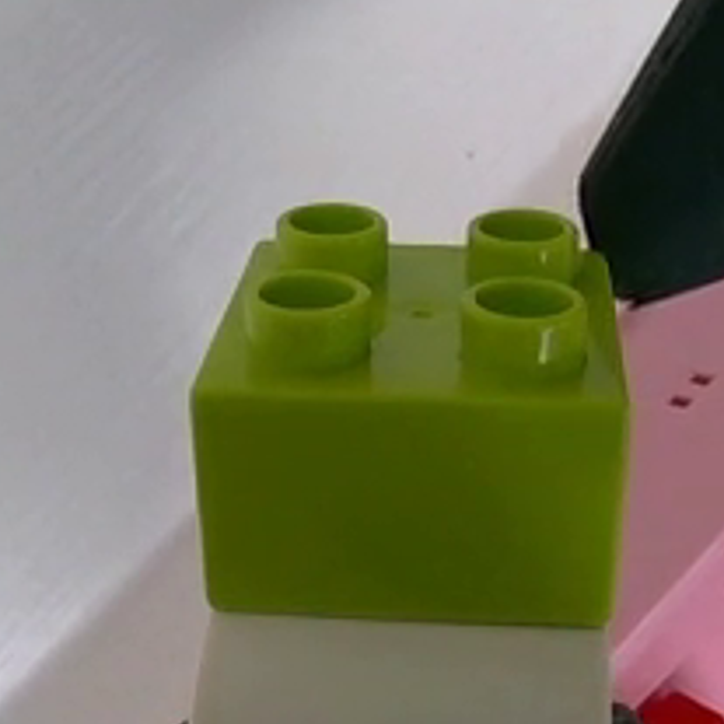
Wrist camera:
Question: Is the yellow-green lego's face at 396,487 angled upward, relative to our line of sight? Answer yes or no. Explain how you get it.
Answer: Normal (right, down, forward): x=-0.07, y=0.37, z=-0.93
Result: no

